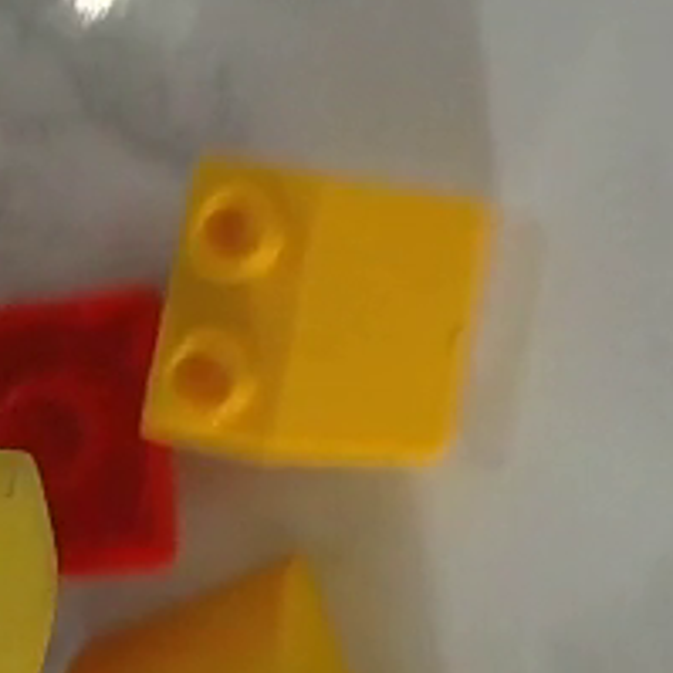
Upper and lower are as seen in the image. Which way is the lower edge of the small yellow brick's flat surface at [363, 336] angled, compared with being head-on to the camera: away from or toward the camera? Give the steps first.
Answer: Normal (right, down, forward): (0.53, 0.20, -0.82)
Result: Away.
